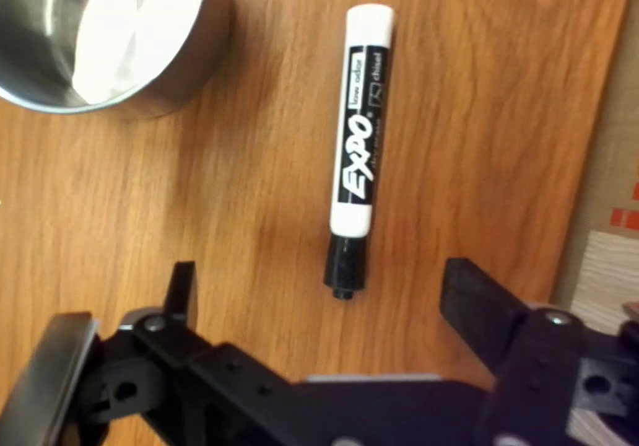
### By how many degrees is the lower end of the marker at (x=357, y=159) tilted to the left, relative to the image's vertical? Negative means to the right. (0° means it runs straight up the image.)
6

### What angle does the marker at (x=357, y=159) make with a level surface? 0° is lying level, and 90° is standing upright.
2°

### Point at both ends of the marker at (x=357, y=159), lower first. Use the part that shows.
(x=342, y=299) and (x=373, y=3)

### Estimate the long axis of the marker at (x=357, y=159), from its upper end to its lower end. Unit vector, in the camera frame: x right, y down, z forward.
x=-0.09, y=0.98, z=0.17

